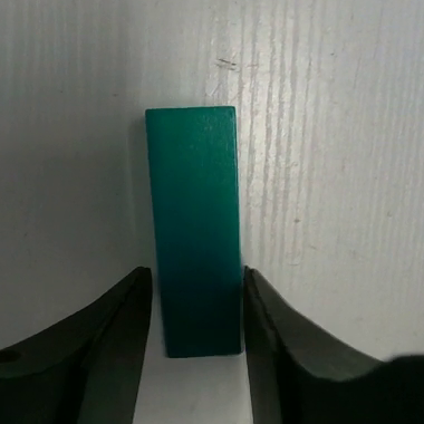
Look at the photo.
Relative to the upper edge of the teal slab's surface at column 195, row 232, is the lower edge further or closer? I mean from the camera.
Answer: further
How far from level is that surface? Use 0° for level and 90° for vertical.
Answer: 1 degree
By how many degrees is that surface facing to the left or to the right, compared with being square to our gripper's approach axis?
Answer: right by 8 degrees
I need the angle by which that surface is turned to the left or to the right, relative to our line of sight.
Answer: right by 4 degrees
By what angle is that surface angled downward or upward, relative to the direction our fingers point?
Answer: up by 36 degrees
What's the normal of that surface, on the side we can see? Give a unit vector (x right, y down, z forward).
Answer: (0.10, 0.21, -0.97)
